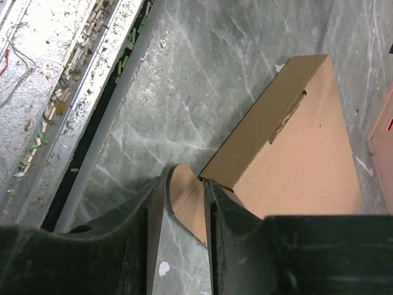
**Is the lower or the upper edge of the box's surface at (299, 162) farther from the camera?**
lower

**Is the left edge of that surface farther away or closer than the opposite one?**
closer

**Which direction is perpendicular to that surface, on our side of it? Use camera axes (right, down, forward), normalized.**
x=0.62, y=0.17, z=-0.76

